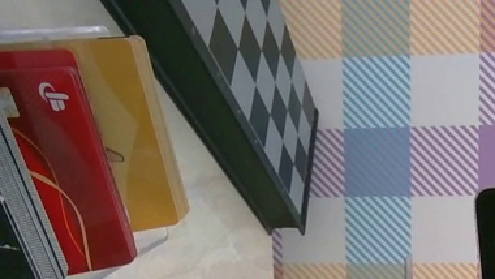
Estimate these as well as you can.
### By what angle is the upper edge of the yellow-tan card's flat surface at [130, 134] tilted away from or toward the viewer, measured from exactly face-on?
toward by 9°

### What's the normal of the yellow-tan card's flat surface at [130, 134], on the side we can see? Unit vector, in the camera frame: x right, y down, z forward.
x=0.22, y=0.15, z=-0.96

